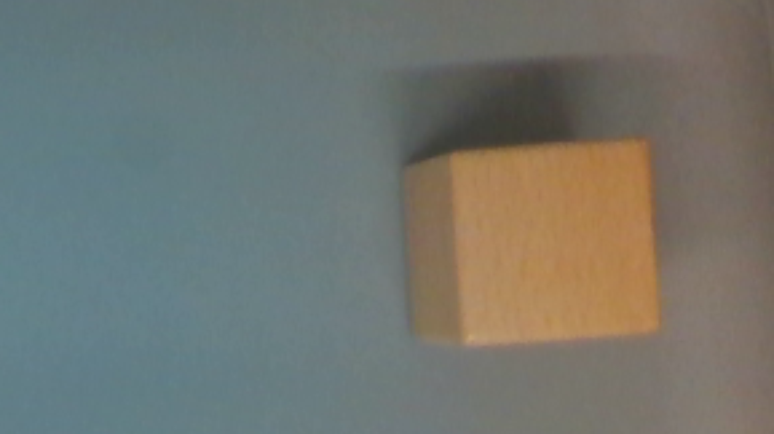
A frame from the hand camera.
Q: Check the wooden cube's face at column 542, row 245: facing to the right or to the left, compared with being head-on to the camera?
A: right
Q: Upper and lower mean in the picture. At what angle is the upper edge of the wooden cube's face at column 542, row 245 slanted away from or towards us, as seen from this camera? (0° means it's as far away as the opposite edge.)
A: away by 1 degree
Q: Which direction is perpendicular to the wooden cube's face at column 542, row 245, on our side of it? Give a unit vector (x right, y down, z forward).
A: [0.24, -0.04, -0.97]
